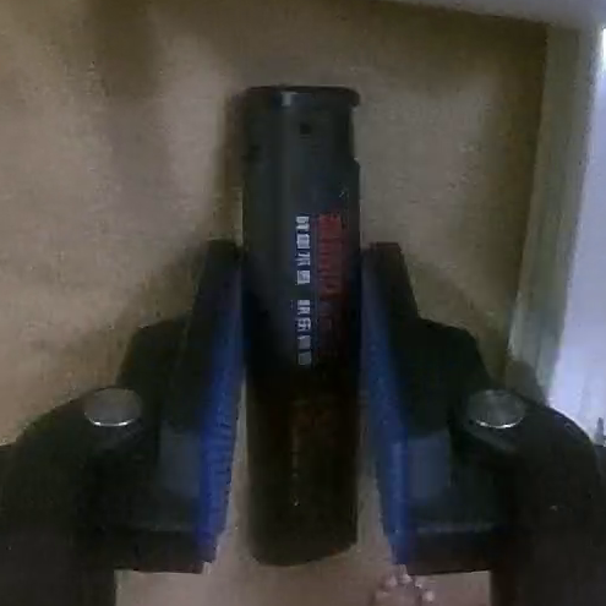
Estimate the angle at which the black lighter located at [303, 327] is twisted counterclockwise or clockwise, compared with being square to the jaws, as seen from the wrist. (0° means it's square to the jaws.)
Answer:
clockwise by 1 deg
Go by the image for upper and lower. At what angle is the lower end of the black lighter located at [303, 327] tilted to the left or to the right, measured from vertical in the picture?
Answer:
to the left by 1 deg
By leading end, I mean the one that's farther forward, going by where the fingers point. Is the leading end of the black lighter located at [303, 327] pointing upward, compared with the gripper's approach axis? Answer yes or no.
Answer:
yes
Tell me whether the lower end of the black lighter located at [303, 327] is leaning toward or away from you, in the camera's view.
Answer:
away from me
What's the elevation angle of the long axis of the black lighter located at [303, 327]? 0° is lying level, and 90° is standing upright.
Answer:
7 deg
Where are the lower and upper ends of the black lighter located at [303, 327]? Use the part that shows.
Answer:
[299, 564] and [306, 87]
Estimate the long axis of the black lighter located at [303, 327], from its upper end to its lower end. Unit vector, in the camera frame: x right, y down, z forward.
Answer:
(-0.02, 0.99, 0.13)
